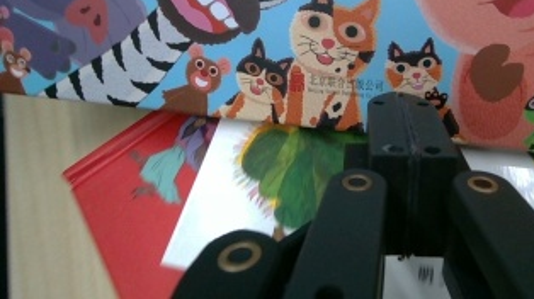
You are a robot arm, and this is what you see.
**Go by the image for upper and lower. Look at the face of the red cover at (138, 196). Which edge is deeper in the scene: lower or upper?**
Upper.

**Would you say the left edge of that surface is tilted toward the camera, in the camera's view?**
Nope.

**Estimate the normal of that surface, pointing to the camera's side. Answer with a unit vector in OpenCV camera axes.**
(-0.32, -0.42, -0.85)

